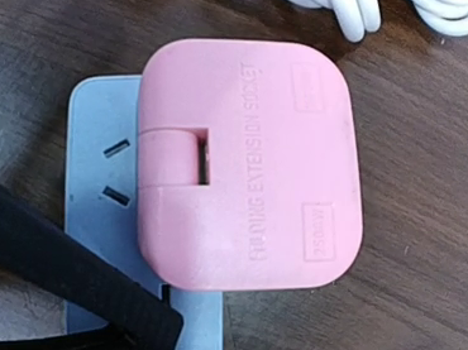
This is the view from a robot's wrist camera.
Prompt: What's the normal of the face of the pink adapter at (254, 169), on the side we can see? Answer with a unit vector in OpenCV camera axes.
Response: x=0.14, y=-0.22, z=-0.97

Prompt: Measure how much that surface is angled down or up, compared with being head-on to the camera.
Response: 14° up.

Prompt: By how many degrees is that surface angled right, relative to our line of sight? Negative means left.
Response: 11

